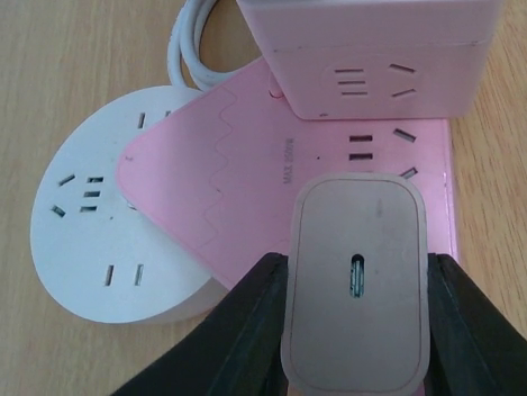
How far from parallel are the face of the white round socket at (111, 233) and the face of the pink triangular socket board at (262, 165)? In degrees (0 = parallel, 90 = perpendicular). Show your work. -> Normal (right, down, forward): x=-0.36, y=-0.20, z=-0.91
Other normal: x=-0.37, y=-0.22, z=-0.90
Result: 1°
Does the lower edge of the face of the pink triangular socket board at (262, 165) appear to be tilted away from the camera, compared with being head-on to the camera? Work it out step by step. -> Normal (right, down, forward): x=-0.37, y=-0.22, z=-0.90
Result: no
